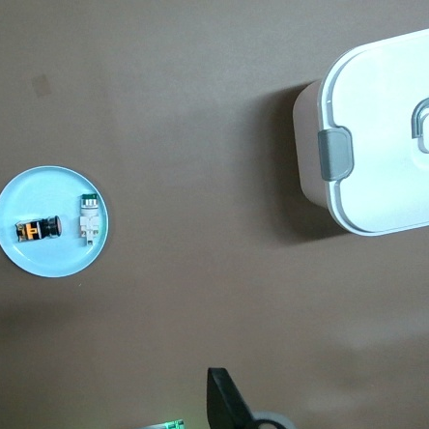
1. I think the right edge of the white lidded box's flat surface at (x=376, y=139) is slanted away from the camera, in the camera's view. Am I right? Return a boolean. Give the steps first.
Normal (right, down, forward): x=0.24, y=0.15, z=-0.96
Result: True
